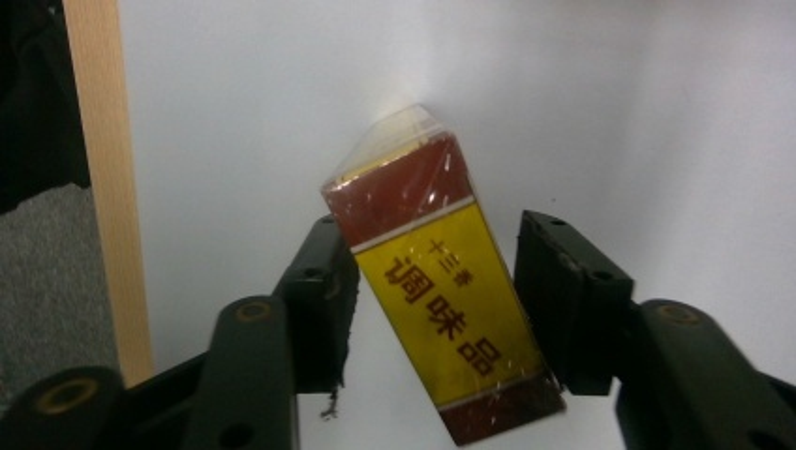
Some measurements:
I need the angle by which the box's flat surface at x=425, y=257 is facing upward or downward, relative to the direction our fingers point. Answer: 1 degree downward.
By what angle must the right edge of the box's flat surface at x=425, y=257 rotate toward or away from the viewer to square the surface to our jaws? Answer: 0 degrees.
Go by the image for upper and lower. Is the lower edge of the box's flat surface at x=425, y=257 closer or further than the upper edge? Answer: Further.
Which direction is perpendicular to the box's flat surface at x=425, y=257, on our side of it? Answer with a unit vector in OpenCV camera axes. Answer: (0.01, 0.32, -0.95)
